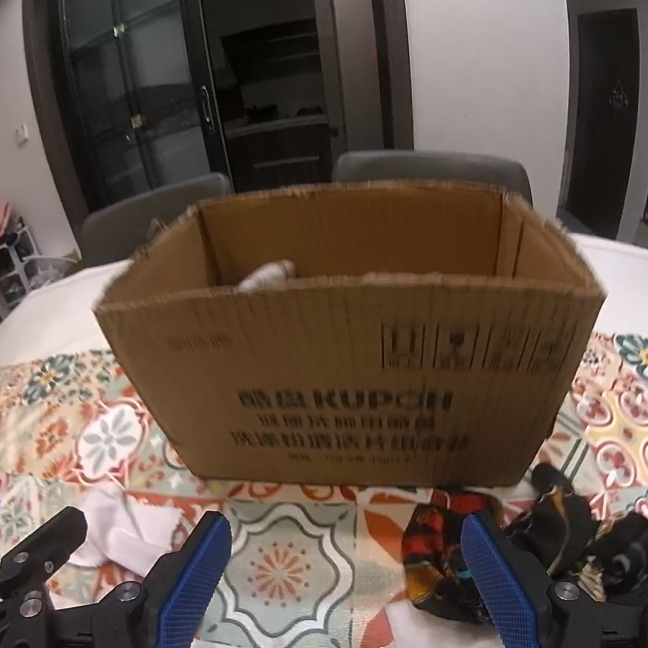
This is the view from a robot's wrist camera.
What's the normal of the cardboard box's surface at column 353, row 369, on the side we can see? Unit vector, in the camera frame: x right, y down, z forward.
(-0.13, 0.60, -0.79)
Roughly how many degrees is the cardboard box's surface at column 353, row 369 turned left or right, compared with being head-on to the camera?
6 degrees left
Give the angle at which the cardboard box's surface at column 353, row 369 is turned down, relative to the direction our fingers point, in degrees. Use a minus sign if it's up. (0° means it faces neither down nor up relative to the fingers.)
36
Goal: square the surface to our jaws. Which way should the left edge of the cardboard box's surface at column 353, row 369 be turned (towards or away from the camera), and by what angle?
turn it 5 degrees towards the camera
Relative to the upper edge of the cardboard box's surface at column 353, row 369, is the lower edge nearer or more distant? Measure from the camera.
more distant
